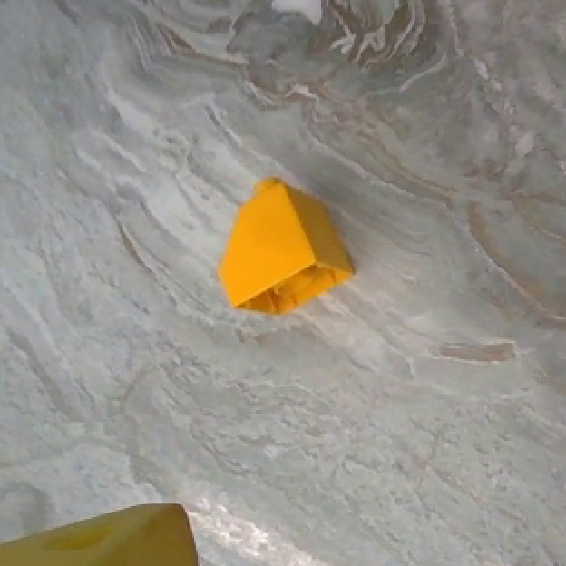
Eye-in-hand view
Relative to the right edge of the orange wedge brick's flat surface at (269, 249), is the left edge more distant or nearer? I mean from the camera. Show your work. Normal (right, down, forward): x=-0.46, y=-0.11, z=-0.88
Result: more distant
